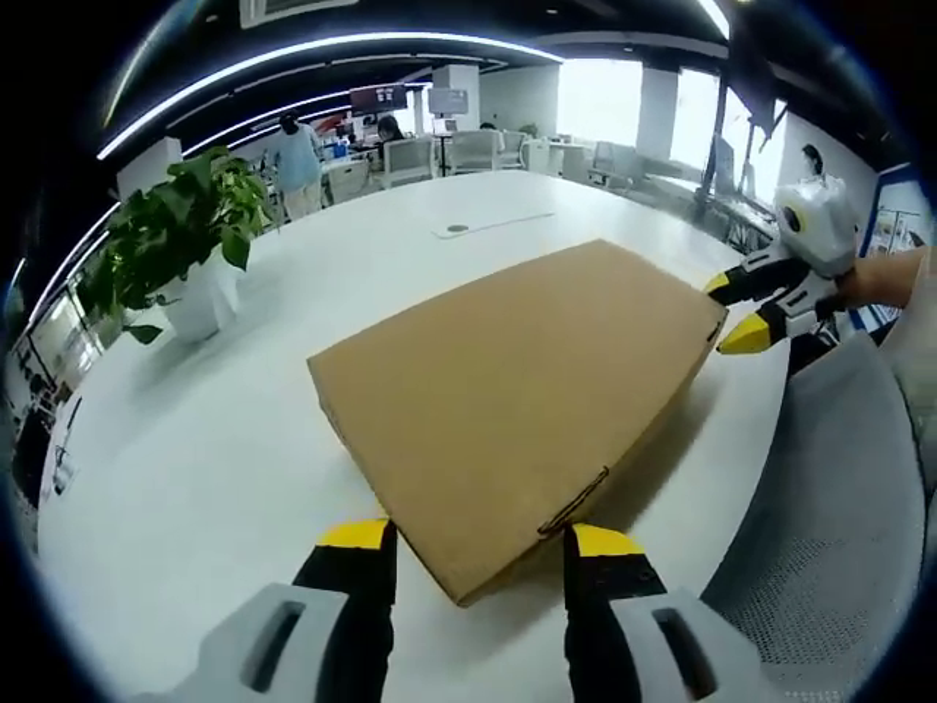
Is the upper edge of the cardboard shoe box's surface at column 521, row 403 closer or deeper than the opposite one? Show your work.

Normal (right, down, forward): (-0.03, -0.73, -0.68)
Result: deeper

